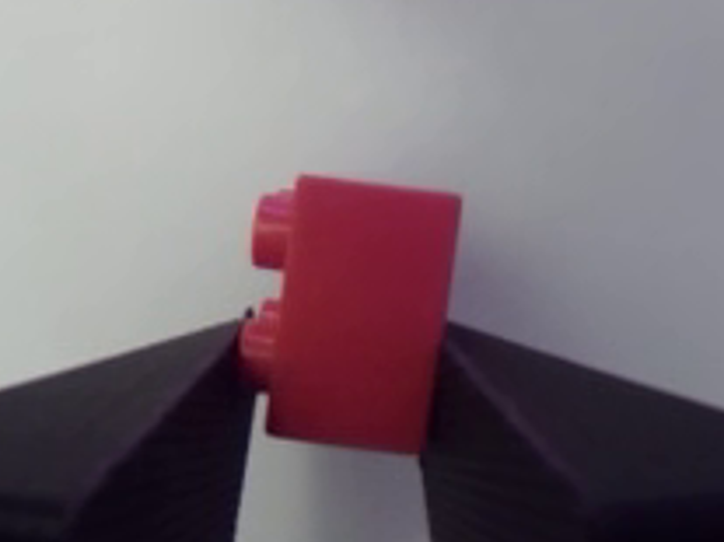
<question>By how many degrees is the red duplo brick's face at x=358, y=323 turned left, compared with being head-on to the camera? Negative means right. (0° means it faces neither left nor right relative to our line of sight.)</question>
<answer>-2</answer>
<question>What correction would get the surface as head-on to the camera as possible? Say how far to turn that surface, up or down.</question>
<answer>Turn it up by 13°</answer>
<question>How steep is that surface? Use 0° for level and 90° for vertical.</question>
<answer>7°</answer>
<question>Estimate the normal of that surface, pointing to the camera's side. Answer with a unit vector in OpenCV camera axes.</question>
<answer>(0.04, 0.16, -0.99)</answer>
